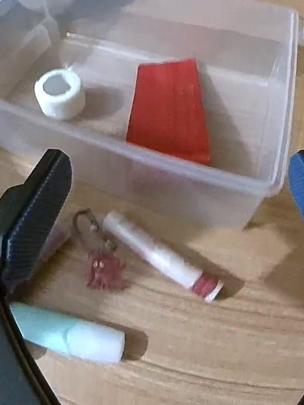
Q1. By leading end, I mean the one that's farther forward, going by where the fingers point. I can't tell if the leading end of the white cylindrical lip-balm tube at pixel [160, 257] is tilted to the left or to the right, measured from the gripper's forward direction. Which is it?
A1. left

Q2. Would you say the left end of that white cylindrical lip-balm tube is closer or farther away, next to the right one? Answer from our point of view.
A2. farther away

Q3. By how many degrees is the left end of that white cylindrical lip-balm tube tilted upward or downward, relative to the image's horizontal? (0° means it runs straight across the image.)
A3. up by 36°

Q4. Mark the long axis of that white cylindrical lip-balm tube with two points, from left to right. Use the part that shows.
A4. [106, 215] and [217, 294]

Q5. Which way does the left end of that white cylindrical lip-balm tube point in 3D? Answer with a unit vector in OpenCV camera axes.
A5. (-0.74, -0.52, 0.44)

